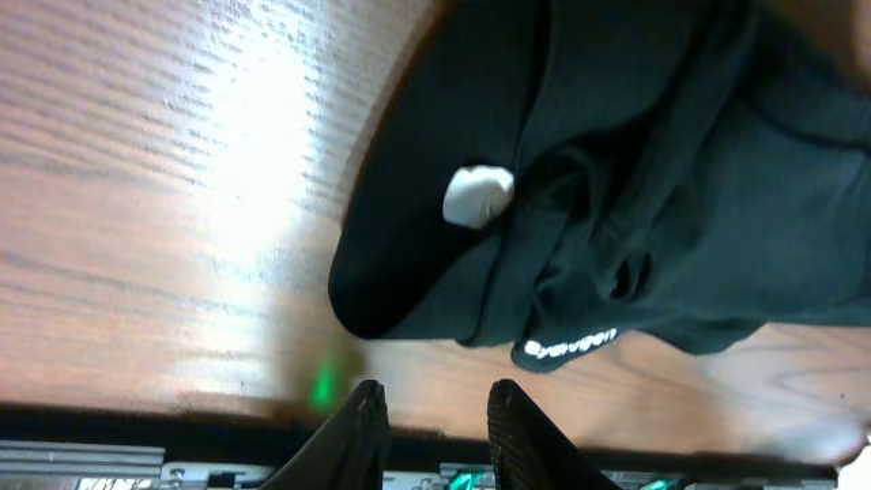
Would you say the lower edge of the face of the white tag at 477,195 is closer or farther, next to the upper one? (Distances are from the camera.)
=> farther
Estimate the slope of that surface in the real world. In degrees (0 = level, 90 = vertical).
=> 12°
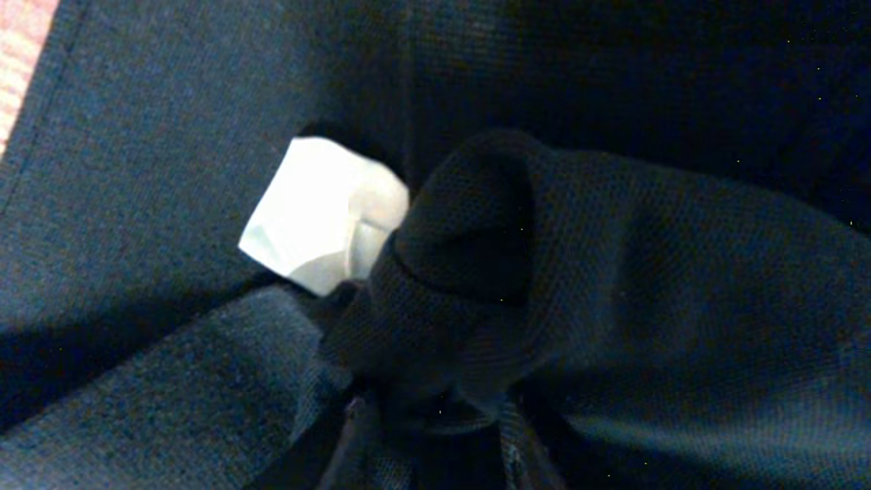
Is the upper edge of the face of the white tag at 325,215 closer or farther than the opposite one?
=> closer
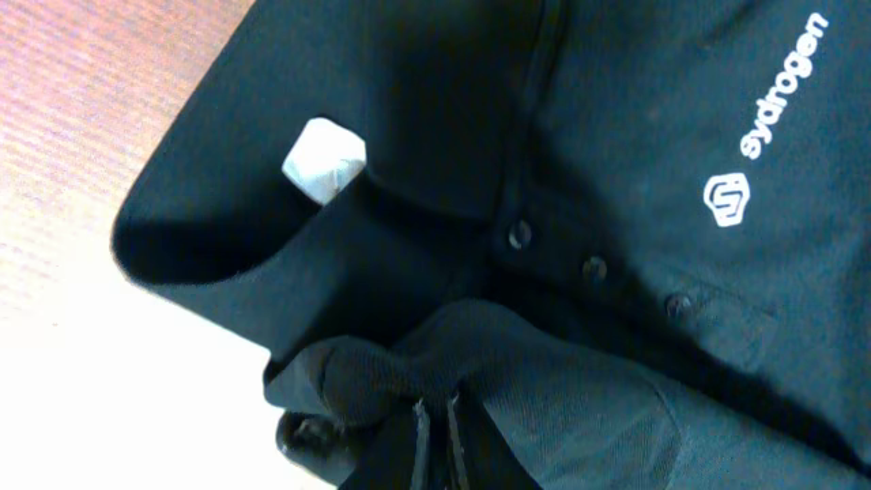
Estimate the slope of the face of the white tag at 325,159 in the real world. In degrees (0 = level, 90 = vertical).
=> 2°
